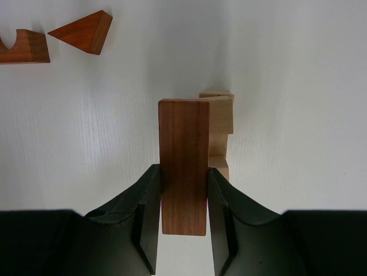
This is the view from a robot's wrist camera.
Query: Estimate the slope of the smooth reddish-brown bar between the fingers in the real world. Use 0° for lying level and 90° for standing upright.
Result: 2 degrees
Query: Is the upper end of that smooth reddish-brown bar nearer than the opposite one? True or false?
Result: true
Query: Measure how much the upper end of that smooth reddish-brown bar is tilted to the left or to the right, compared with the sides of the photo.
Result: to the right by 1 degree
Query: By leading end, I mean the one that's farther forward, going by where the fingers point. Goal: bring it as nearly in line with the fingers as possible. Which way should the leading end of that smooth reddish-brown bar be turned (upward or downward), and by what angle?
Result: turn it downward by 55 degrees
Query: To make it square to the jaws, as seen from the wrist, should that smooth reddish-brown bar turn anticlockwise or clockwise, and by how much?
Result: turn it anticlockwise by 1 degree
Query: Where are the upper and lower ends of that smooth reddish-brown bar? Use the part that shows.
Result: 184,99 and 182,235
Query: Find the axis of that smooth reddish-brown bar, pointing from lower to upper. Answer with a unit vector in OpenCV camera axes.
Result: [0.01, -0.97, -0.24]
